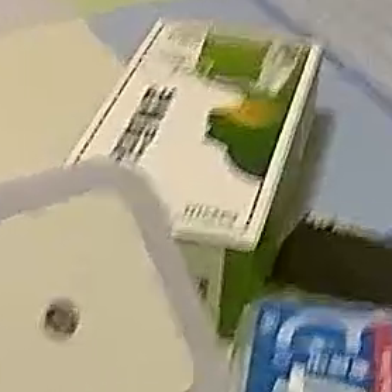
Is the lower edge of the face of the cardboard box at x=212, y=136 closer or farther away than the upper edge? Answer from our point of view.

Closer.

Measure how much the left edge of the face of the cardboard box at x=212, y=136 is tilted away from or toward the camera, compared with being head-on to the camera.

7° toward the camera.

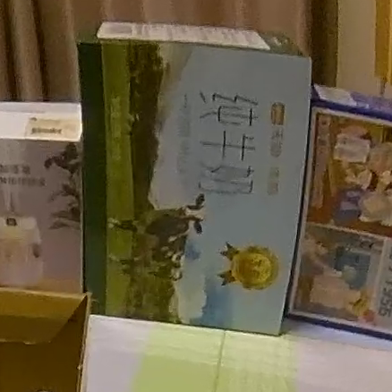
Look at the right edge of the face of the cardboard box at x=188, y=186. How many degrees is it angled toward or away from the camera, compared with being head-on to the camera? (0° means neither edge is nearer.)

2° away from the camera.

